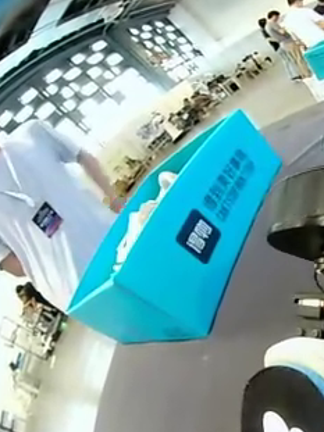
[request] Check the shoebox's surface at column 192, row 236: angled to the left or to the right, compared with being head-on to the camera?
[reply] Right
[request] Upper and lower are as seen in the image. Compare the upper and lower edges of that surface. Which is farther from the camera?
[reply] Upper
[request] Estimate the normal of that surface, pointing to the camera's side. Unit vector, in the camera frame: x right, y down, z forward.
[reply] [0.49, -0.32, -0.81]
